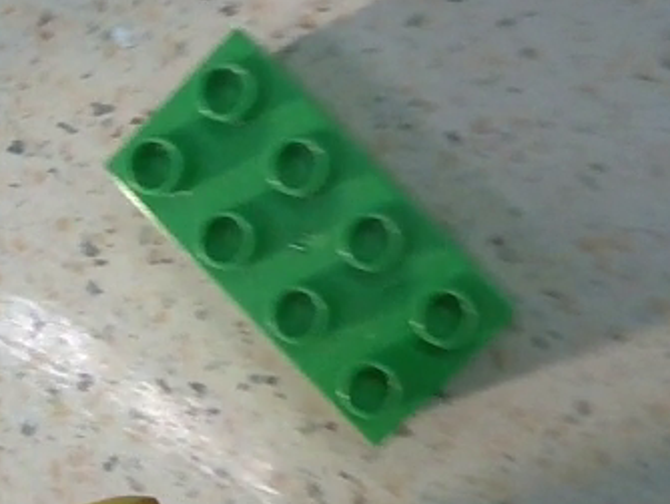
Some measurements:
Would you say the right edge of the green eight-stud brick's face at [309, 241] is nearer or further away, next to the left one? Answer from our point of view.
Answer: Nearer
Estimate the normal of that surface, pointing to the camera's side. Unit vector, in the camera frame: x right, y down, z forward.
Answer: (-0.20, 0.00, -0.98)
